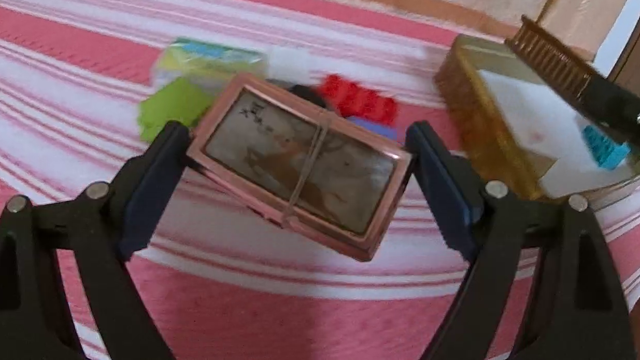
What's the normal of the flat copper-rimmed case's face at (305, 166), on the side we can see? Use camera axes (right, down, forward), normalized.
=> (0.09, -0.19, -0.98)
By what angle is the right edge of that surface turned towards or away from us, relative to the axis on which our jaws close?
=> 0 deg.
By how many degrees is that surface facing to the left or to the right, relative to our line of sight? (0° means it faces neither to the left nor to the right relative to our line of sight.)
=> 3 deg right.
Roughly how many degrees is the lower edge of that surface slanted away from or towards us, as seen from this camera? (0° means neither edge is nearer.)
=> 13 deg towards.
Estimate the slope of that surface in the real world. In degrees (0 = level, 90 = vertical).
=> 22 deg.
